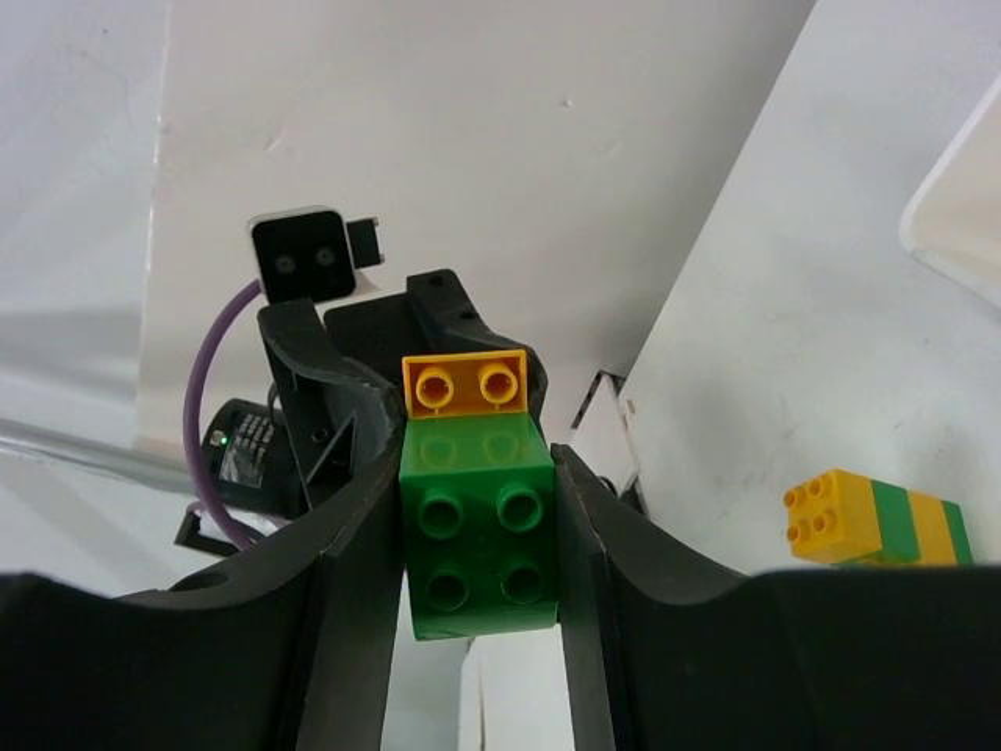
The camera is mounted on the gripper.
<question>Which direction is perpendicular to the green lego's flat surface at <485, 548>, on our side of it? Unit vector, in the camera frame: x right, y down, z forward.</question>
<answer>[0.01, 0.11, -0.99]</answer>
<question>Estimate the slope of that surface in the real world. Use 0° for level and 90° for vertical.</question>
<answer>83 degrees.</answer>
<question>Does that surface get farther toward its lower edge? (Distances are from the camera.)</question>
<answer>Yes.</answer>
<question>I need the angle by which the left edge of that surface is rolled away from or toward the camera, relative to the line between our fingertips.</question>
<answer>1 degree toward.</answer>
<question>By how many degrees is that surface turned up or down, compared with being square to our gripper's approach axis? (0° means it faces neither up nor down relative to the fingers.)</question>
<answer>43 degrees up.</answer>
